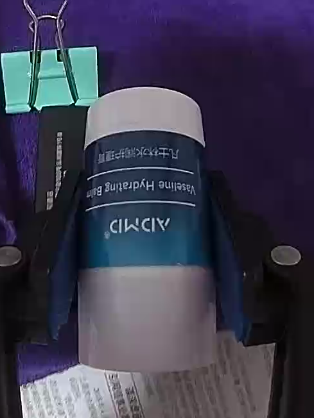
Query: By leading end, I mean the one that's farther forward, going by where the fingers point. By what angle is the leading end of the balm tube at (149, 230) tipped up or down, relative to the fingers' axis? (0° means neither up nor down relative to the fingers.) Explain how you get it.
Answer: Ends: upper (150, 87); lower (146, 372)
Axis, lower to upper (right, down, forward): (0.01, -0.99, 0.16)
Fingers: (-0.04, -0.56, 0.83)
Result: 47 deg up
